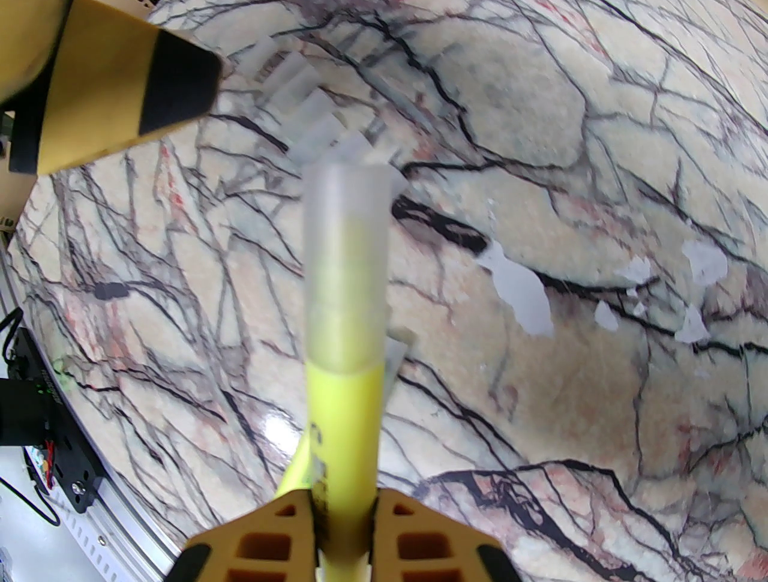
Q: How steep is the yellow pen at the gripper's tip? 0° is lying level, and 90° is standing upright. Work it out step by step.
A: Ends: upper (346, 162); lower (345, 581)
Axis, lower to upper (right, down, forward): [0.02, -0.96, -0.27]
Up: [-0.24, -0.17, -0.95]
Result: 25 degrees
